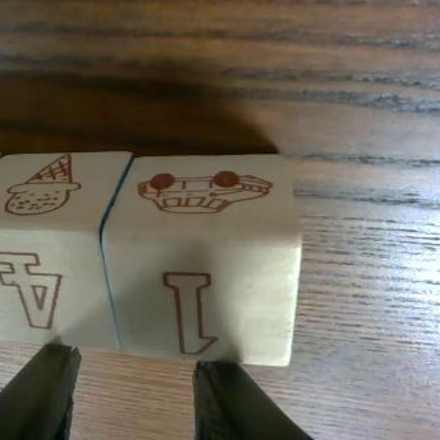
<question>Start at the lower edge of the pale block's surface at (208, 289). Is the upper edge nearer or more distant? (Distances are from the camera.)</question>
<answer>nearer</answer>
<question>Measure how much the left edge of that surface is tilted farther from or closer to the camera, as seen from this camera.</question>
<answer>farther from the camera by 3°</answer>
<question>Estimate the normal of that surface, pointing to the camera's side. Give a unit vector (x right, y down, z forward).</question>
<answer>x=-0.01, y=0.53, z=-0.85</answer>
